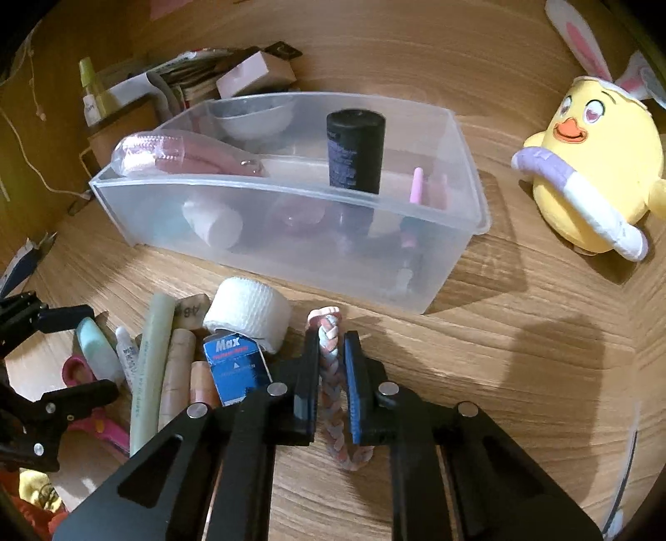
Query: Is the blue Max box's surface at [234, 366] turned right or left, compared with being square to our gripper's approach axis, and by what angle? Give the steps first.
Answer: Normal (right, down, forward): [0.09, -0.40, -0.91]
Fingers: [-0.02, -0.23, 0.97]
Result: 5° right
